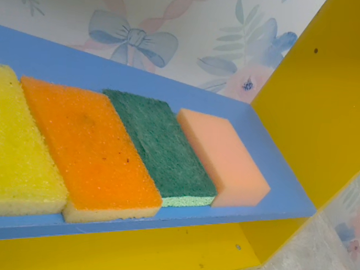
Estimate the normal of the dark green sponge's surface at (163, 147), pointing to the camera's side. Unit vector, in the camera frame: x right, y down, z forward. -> x=0.49, y=-0.70, z=-0.52
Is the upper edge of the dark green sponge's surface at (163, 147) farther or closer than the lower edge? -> Farther.
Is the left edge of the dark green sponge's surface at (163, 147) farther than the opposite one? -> Nope.
